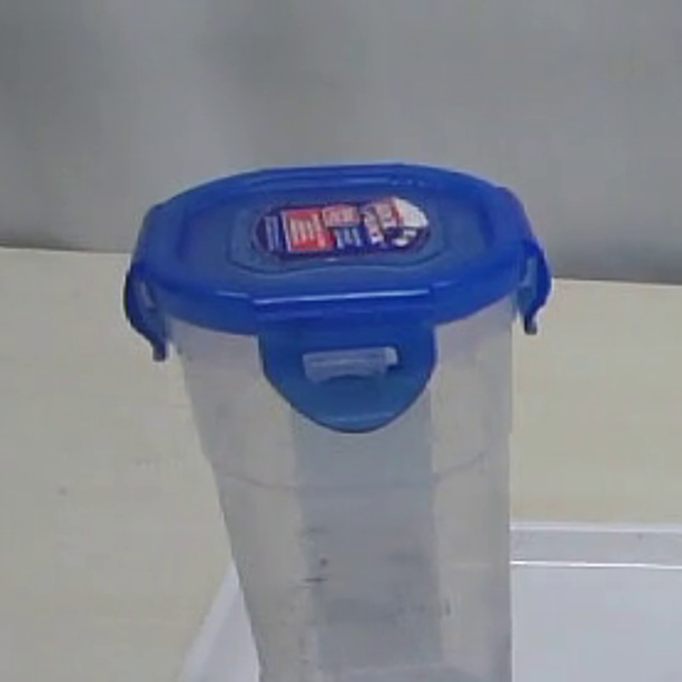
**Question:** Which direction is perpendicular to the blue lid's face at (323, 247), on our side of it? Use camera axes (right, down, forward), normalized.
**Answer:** x=-0.08, y=-0.90, z=-0.43

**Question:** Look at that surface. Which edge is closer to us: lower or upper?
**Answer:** lower

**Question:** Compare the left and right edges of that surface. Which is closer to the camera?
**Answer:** right

